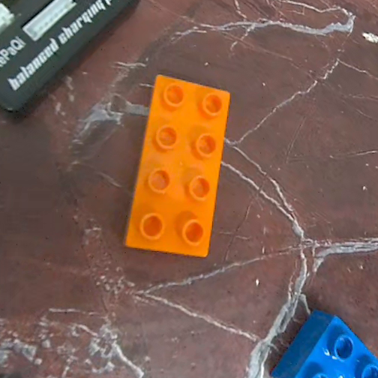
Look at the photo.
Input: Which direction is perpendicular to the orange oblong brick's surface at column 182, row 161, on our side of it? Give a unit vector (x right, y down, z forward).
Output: x=0.24, y=-0.07, z=-0.97
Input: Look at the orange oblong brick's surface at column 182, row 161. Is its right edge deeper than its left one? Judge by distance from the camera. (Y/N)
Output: Y
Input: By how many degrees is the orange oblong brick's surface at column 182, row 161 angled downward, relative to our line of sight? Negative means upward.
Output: -7
